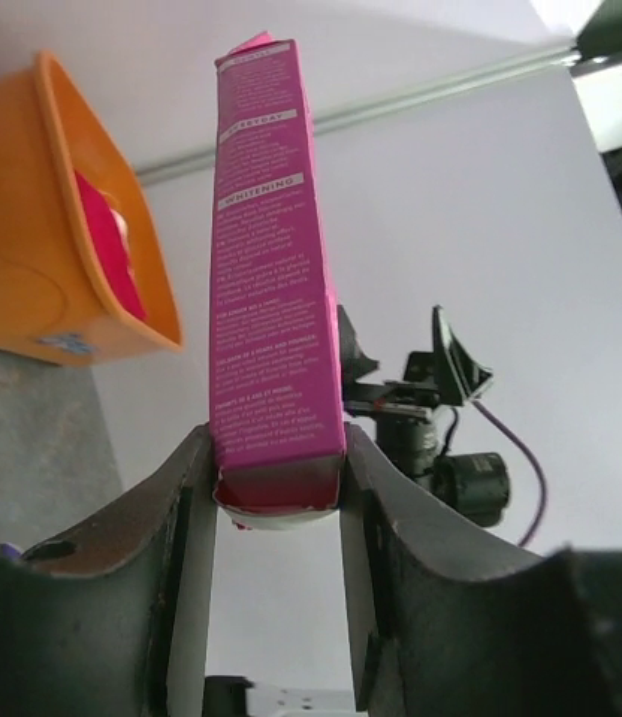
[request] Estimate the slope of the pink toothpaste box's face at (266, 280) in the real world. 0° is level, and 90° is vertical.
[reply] 83°
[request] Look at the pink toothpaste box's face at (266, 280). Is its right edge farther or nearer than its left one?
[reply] nearer
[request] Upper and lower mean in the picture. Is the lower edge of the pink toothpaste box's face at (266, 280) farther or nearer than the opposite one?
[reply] nearer
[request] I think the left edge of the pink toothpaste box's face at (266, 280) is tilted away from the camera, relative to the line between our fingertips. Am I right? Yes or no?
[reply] yes
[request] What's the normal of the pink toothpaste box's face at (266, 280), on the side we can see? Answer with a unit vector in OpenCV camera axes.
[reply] (-0.22, -0.47, -0.86)
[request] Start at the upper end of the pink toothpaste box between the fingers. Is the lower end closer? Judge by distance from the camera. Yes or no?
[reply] yes
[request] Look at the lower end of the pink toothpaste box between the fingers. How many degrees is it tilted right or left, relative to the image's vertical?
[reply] right by 2°
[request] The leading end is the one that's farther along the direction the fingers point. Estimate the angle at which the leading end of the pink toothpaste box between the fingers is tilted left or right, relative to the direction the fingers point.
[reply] left by 3°
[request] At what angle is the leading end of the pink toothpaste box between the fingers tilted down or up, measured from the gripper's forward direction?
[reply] up by 11°
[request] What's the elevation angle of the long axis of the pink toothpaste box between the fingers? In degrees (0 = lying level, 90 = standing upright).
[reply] 12°
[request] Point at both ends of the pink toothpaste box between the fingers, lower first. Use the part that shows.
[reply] (280, 523) and (259, 35)
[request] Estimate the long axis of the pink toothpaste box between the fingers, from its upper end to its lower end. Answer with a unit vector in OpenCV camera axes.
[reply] (0.07, 0.87, -0.49)
